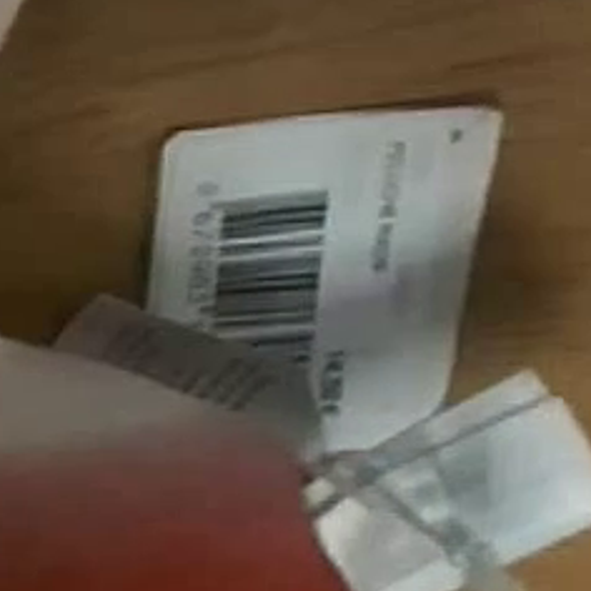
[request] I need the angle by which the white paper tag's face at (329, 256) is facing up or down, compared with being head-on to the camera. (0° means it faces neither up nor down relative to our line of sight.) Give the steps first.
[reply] Normal (right, down, forward): (0.21, 0.46, -0.86)
Result: Down by 27 degrees
